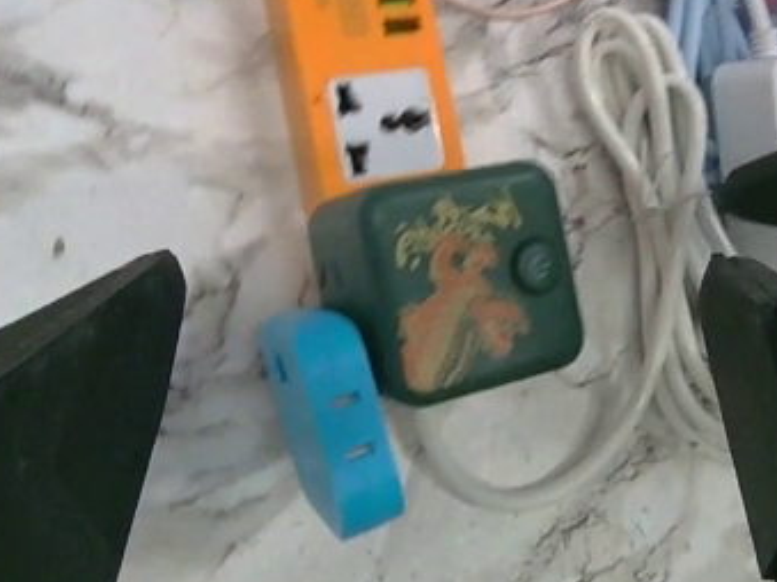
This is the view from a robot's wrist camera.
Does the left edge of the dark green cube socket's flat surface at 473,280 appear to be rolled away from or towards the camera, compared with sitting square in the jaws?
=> towards the camera
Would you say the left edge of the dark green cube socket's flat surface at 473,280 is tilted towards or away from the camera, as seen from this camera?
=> towards the camera
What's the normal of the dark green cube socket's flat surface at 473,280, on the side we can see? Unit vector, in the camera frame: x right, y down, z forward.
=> [0.32, -0.02, -0.95]
